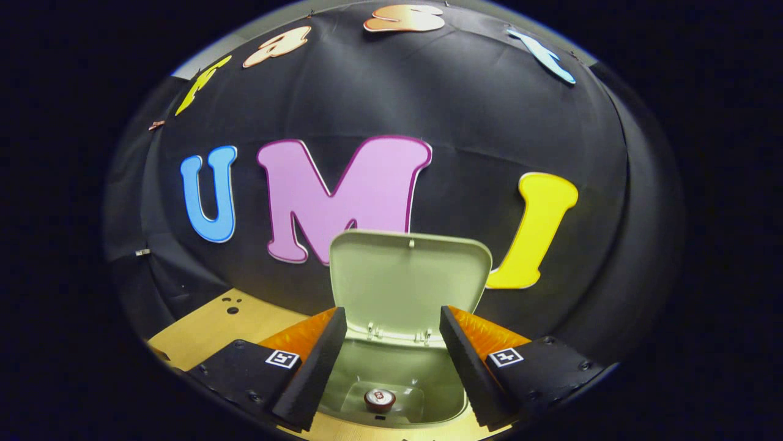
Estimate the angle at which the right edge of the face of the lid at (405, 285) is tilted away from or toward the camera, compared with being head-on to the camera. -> toward the camera by 6 degrees
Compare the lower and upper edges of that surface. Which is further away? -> the lower edge
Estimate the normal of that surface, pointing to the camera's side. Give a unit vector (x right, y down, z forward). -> [-0.14, 0.24, -0.96]
